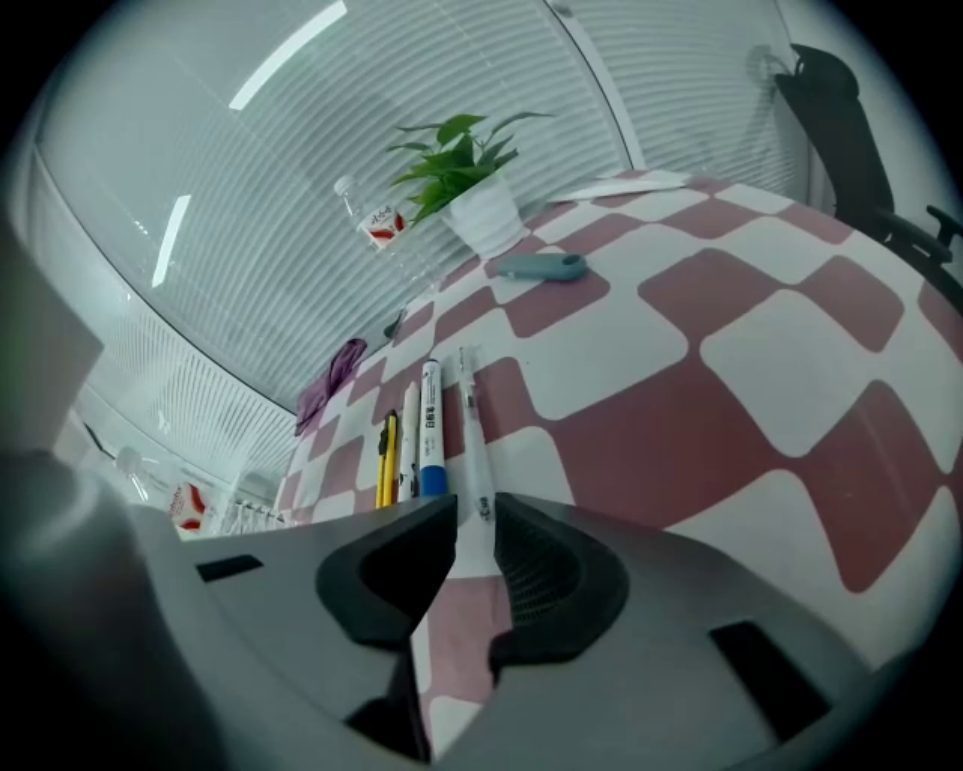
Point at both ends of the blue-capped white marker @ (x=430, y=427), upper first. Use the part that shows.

(x=431, y=360) and (x=432, y=496)

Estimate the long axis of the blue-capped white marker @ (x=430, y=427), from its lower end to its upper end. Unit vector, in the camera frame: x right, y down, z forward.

(-0.15, -0.71, 0.68)

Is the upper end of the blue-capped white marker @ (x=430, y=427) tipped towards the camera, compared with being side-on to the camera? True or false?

False

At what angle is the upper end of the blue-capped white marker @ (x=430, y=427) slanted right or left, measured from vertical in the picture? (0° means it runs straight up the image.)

0 degrees

